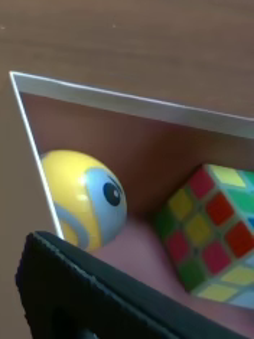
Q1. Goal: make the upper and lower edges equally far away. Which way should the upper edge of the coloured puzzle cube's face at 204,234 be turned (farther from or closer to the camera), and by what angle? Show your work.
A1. Normal (right, down, forward): x=-0.83, y=-0.13, z=-0.54
Result: turn it closer to the camera by 9°

